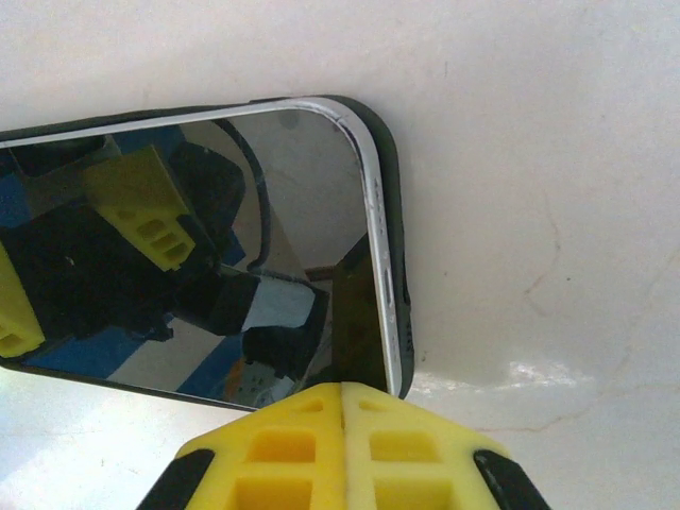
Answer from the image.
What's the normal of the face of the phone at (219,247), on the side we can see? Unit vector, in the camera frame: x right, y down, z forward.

(-0.31, 0.35, -0.88)

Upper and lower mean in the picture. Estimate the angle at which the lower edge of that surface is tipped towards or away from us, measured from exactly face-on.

23° away.

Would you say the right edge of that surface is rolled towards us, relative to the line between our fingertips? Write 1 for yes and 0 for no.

1

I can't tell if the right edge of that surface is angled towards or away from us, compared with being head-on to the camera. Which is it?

Towards.

